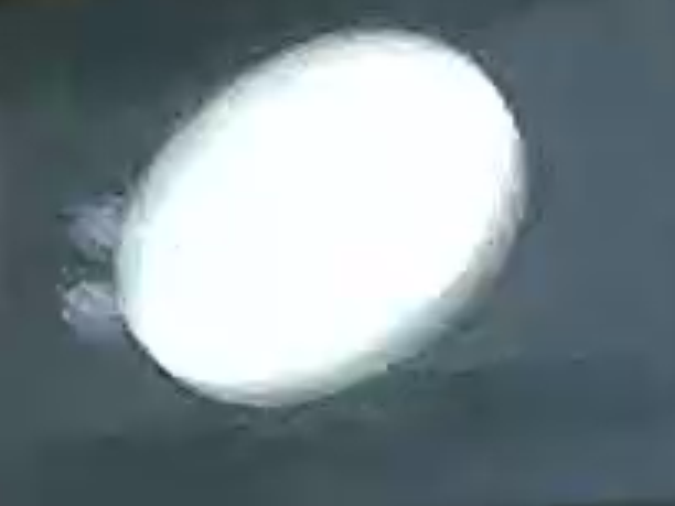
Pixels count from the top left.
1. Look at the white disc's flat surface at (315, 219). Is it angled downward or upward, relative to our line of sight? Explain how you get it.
Normal (right, down, forward): (-0.51, -0.51, -0.69)
Result: Upward.
